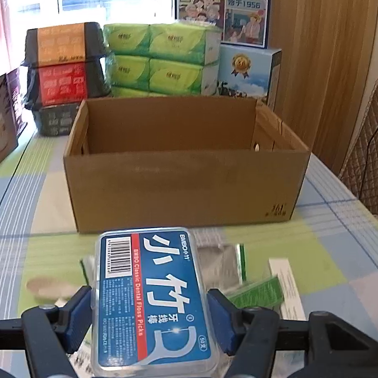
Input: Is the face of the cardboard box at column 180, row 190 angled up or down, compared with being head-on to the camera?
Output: Down
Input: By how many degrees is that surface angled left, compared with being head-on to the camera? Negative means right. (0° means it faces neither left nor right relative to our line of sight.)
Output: -11
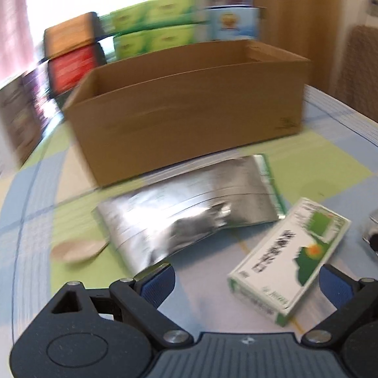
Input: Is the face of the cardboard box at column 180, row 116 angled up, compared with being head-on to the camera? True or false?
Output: False
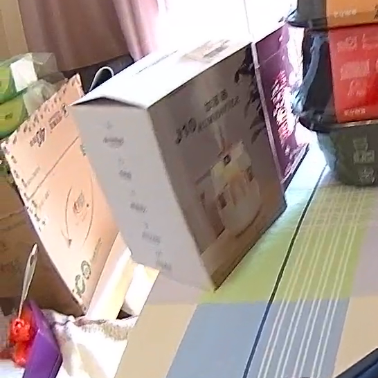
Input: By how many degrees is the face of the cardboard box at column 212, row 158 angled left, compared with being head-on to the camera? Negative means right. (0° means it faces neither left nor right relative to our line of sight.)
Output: -45
